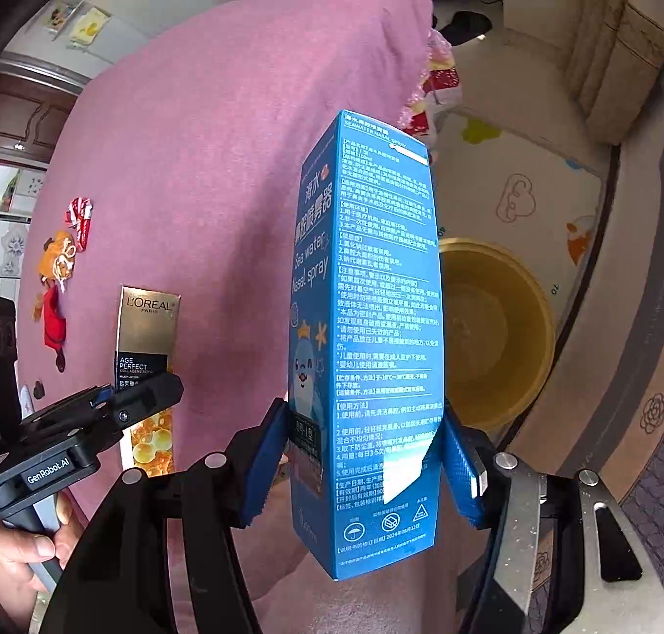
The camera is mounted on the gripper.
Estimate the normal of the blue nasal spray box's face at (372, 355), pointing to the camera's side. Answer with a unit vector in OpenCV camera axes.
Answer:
[0.36, -0.14, -0.92]
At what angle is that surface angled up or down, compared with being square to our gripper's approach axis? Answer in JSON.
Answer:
{"direction": "up", "degrees": 22}
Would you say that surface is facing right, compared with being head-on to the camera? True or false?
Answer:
true
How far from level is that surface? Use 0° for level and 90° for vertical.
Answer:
46°
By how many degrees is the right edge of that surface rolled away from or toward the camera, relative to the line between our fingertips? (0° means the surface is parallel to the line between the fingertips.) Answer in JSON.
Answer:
{"direction": "away", "degrees": 26}
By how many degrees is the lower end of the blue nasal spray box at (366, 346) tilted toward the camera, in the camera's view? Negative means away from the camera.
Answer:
8
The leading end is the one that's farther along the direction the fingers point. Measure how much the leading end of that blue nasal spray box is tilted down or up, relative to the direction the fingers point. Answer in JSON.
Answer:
{"direction": "up", "degrees": 68}
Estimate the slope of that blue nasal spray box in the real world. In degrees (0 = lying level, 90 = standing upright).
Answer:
8°
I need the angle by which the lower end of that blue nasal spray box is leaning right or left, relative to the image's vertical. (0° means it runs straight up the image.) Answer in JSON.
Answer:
{"direction": "left", "degrees": 2}
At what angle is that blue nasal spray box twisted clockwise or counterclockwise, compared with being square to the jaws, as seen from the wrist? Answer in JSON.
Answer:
{"direction": "clockwise", "degrees": 2}
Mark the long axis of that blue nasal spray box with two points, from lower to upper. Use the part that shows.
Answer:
(355, 580) and (373, 111)
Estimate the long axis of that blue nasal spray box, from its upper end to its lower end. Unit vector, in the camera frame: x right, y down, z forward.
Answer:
[-0.06, 0.99, -0.16]
